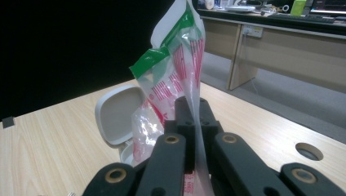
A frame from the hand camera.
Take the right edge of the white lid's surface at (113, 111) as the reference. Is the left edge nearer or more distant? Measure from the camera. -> nearer
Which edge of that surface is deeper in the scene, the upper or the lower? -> lower
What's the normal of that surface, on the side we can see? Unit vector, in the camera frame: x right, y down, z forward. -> [0.78, 0.35, -0.52]
